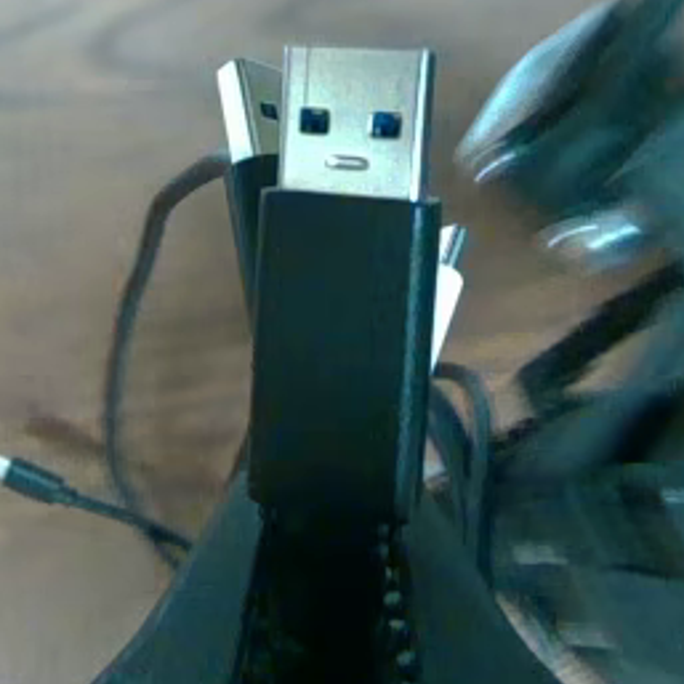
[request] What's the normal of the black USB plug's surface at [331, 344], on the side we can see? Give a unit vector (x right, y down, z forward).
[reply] [-0.11, 0.13, -0.99]
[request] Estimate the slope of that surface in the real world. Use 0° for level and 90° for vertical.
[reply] 34 degrees.
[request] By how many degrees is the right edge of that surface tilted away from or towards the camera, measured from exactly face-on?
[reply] Towards the camera by 7 degrees.
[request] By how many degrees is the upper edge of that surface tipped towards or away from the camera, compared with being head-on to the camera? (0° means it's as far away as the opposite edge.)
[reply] Towards the camera by 8 degrees.
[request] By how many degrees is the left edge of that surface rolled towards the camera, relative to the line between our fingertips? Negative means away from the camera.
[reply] -7
